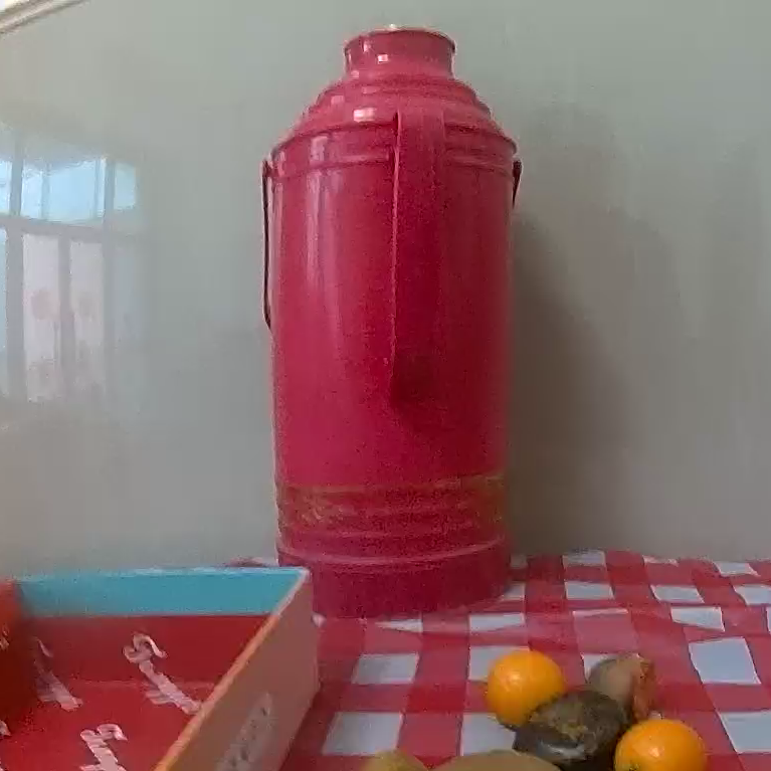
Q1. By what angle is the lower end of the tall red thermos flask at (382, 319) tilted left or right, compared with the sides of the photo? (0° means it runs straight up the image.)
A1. 0 degrees

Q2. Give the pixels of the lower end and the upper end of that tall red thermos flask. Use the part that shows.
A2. (391, 615) and (393, 30)

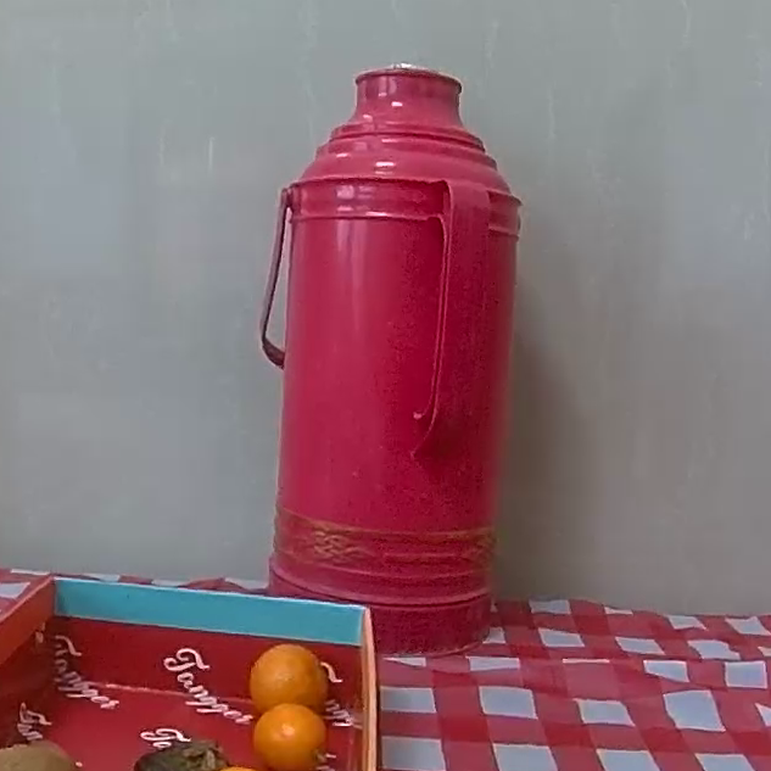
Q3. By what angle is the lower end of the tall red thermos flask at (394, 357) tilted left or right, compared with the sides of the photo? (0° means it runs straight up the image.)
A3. left by 2 degrees

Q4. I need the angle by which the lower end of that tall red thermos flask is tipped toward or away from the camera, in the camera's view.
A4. away from the camera by 2 degrees

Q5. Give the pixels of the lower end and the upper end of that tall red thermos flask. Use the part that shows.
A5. (380, 651) and (396, 66)

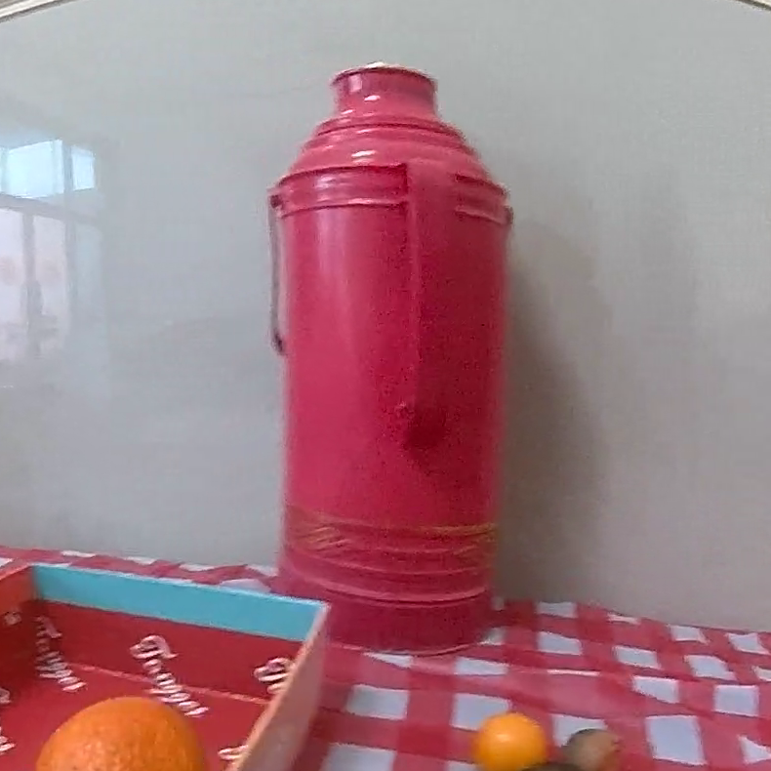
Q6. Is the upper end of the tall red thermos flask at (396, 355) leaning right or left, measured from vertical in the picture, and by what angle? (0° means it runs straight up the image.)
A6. right by 1 degree

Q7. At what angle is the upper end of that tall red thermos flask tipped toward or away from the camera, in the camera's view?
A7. toward the camera by 2 degrees

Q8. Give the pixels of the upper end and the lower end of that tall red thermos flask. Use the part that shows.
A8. (384, 65) and (377, 649)

